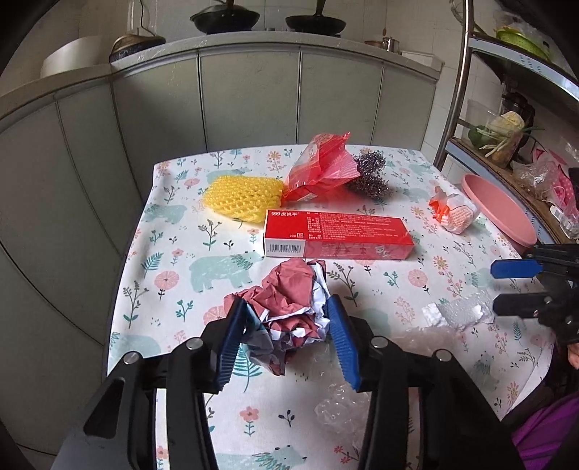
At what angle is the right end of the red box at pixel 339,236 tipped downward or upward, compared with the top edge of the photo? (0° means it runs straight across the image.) down by 3 degrees
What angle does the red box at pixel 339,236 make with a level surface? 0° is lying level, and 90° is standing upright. 1 degree
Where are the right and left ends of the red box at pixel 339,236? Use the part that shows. 413,240 and 264,233
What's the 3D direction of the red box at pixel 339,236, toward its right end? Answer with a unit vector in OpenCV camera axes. (1.00, 0.04, 0.04)
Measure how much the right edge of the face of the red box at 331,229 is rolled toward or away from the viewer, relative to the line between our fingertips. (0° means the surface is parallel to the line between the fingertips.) away by 2 degrees
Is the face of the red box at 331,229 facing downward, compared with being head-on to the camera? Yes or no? no
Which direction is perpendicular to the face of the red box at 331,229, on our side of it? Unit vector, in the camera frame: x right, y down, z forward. (0.05, -0.70, -0.71)
